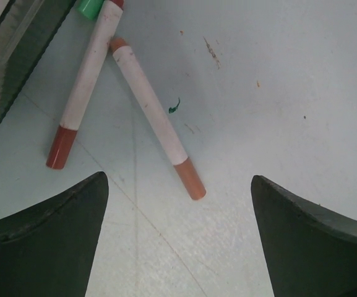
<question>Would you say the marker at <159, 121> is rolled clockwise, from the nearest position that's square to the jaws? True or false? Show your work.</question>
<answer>Ends: upper <114, 39>; lower <201, 198>
Axis, lower to upper (right, down, forward): [-0.47, -0.87, -0.14]
Fingers: [0.00, -0.77, 0.64]
Result: false</answer>
